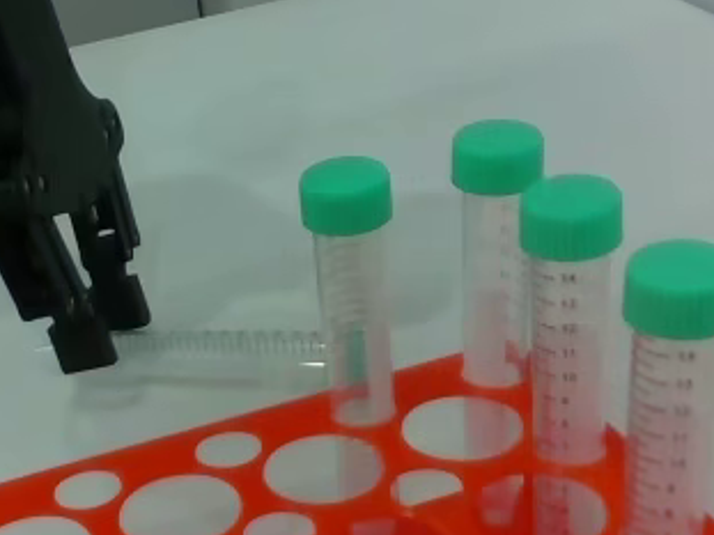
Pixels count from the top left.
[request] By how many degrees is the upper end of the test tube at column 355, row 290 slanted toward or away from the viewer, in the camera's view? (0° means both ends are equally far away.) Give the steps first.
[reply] Ends: upper column 345, row 157; lower column 366, row 424
Axis, lower to upper (right, down, forward): x=-0.06, y=-0.81, z=-0.58
Result: 37° toward.
